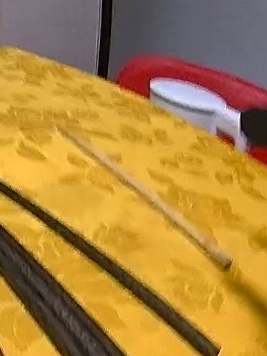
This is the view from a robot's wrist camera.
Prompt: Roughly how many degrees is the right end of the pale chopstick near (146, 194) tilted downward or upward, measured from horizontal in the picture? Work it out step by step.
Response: Ends: right (229, 267); left (57, 127)
Result: downward by 39 deg

